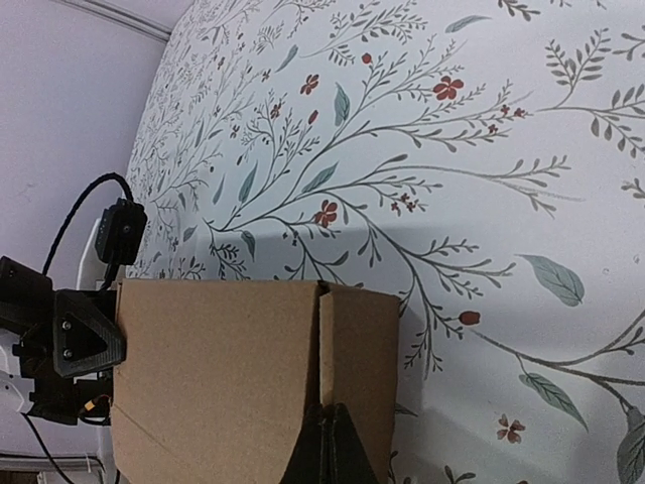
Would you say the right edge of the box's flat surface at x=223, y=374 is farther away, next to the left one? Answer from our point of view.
No.
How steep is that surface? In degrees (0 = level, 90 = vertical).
7°.
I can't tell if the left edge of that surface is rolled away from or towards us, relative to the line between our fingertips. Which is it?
Away from us.
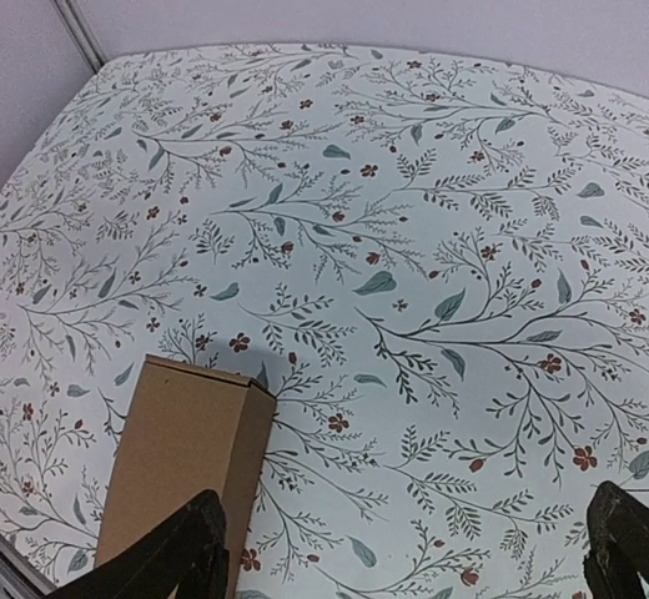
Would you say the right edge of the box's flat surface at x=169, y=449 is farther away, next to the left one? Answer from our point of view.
No.
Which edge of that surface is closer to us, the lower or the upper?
The lower edge.
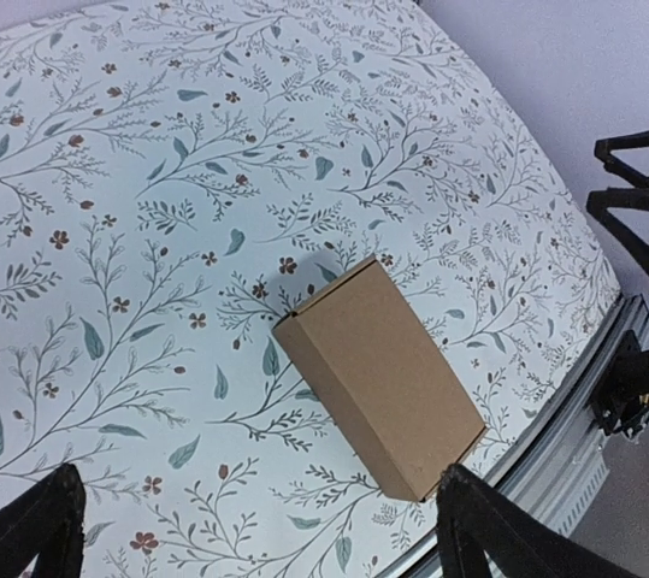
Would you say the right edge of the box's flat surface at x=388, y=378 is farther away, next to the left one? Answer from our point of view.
Yes.
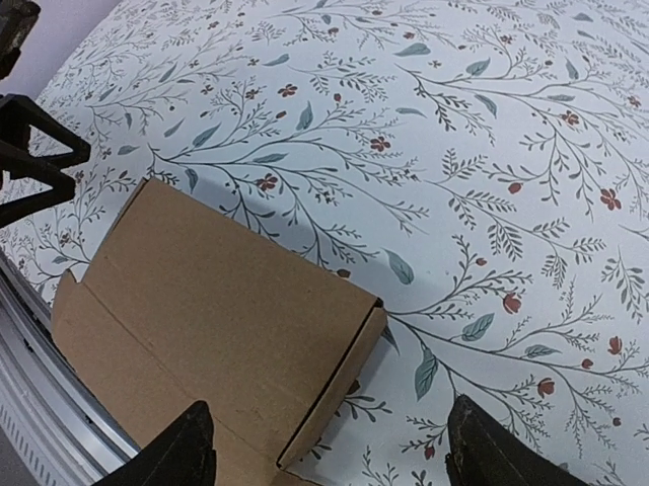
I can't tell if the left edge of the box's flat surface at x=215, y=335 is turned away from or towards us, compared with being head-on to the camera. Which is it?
Away from us.
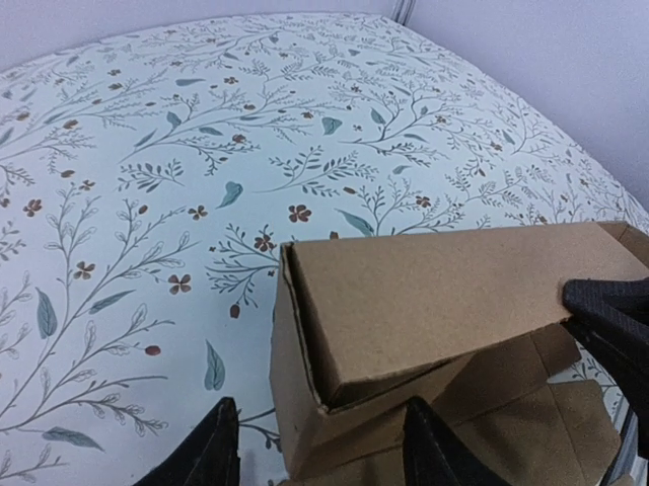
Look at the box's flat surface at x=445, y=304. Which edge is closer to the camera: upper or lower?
The lower edge.
